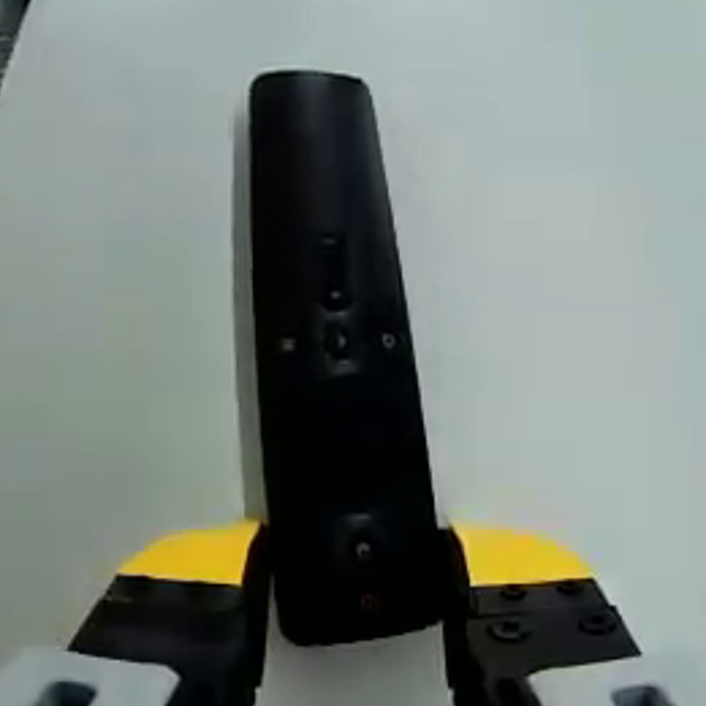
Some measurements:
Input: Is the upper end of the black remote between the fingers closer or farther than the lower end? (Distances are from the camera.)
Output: farther
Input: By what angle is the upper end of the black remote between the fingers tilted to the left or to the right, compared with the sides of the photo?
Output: left by 6°
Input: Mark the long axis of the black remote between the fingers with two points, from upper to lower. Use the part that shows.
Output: column 304, row 69 and column 364, row 640
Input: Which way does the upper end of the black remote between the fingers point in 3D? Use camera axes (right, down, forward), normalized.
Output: [-0.11, -0.96, 0.26]
